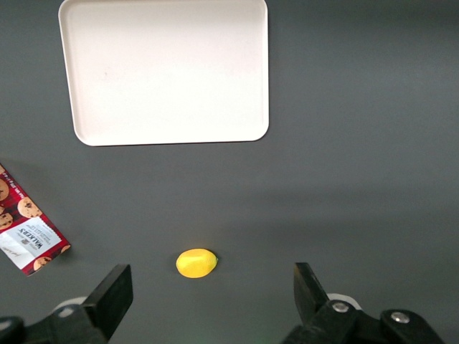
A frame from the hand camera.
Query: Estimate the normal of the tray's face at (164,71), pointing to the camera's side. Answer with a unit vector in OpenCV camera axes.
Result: (-0.01, 0.18, -0.98)
